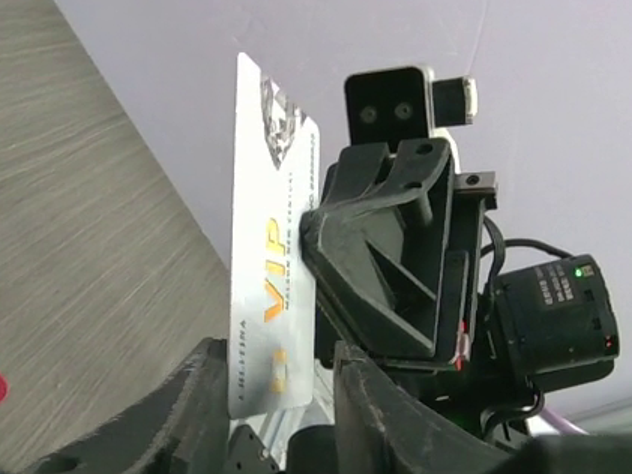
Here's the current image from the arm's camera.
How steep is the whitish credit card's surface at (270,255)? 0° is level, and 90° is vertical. 21 deg.
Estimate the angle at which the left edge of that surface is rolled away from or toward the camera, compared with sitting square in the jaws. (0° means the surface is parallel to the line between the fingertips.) Toward by 67 deg.
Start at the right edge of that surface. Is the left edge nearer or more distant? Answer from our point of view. Nearer.
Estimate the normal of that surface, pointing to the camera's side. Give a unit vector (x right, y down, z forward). x=0.94, y=-0.06, z=-0.35
